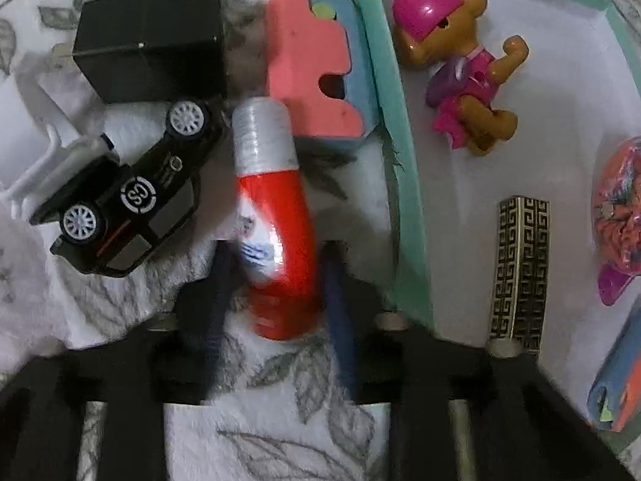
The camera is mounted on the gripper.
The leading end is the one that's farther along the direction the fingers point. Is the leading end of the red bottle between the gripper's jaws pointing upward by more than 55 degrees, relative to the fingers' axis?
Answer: yep
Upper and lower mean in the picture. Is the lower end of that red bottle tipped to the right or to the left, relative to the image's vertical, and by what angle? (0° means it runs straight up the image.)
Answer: 9 degrees to the right
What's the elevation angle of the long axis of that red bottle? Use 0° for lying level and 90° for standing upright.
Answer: 10 degrees
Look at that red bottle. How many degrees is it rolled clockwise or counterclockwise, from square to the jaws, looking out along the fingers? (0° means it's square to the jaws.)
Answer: 10 degrees counterclockwise
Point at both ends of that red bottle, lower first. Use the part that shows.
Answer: <293, 338> and <256, 97>
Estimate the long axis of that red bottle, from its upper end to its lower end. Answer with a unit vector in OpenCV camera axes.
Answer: (0.15, 0.98, 0.11)
